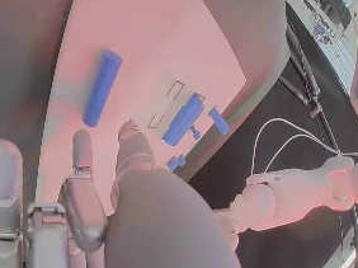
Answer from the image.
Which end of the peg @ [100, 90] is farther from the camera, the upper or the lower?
lower

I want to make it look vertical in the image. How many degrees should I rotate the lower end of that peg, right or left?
turn it 20 degrees right

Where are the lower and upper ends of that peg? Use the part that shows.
[88, 126] and [114, 53]

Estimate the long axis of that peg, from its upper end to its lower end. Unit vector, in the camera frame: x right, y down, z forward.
[-0.62, 0.69, 0.37]

